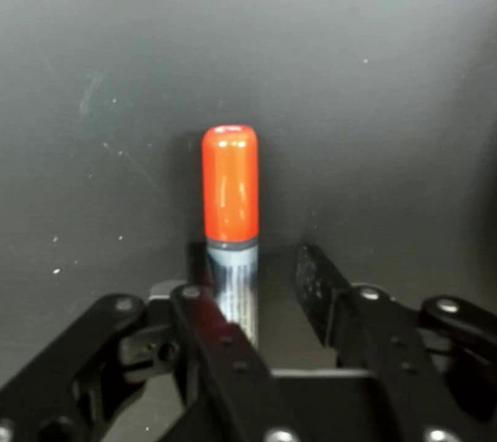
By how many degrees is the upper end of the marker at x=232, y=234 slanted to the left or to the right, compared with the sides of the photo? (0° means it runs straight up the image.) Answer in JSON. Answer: {"direction": "left", "degrees": 2}
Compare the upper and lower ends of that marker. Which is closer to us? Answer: The upper end
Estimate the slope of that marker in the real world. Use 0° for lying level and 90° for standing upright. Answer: 0°
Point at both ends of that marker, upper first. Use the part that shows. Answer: x=228, y=125 and x=237, y=345
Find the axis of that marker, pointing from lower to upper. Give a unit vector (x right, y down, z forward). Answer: x=-0.03, y=-0.93, z=-0.35
